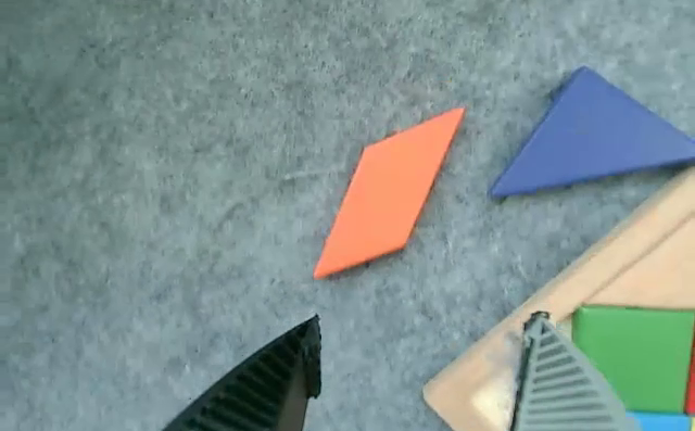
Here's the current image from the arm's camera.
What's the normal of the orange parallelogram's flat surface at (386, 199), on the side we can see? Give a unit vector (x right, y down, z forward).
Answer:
(-0.19, 0.04, -0.98)
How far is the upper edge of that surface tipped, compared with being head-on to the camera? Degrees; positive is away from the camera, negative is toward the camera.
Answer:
-1
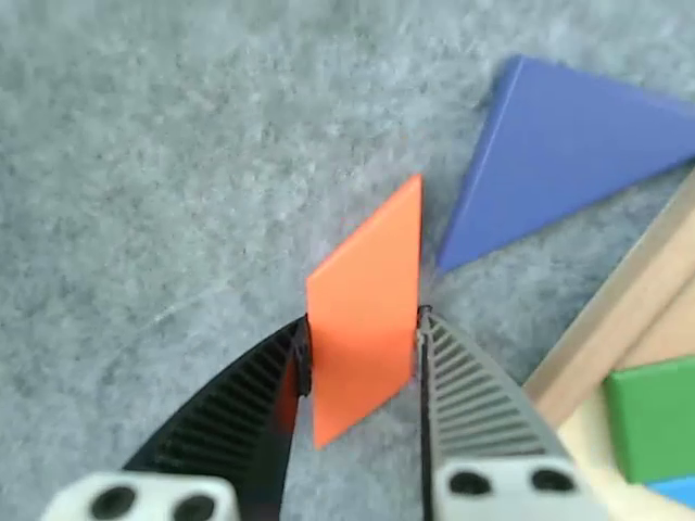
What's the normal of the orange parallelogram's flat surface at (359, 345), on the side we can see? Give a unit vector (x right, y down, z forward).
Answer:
(-0.07, 0.35, -0.93)
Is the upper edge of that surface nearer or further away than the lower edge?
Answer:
nearer
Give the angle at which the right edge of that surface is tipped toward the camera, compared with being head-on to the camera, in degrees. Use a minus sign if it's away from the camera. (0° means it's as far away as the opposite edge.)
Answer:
3
